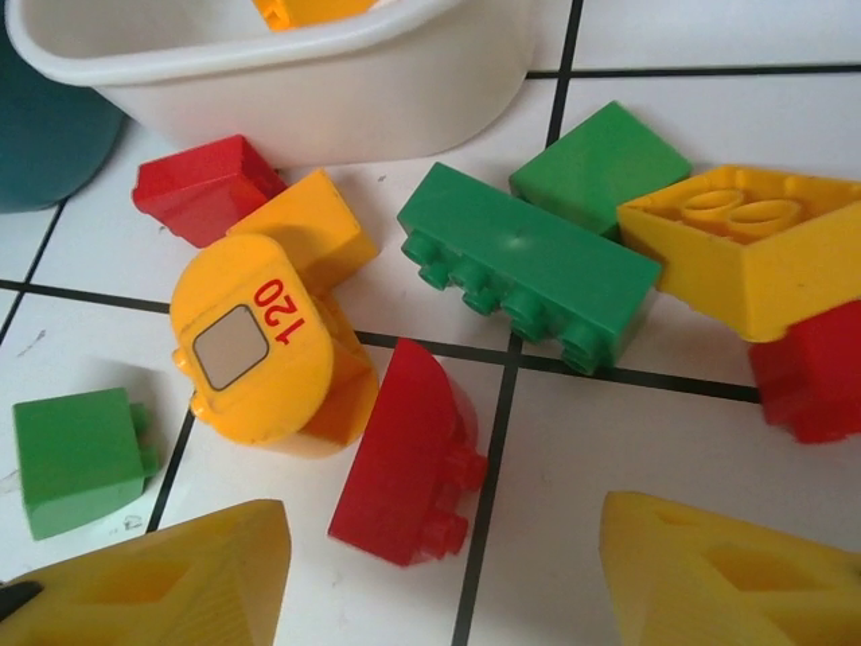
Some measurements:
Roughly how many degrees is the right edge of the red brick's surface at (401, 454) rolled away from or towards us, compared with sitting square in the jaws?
Towards us by 6°

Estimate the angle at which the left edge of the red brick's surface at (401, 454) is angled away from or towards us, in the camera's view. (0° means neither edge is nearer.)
Away from us by 11°

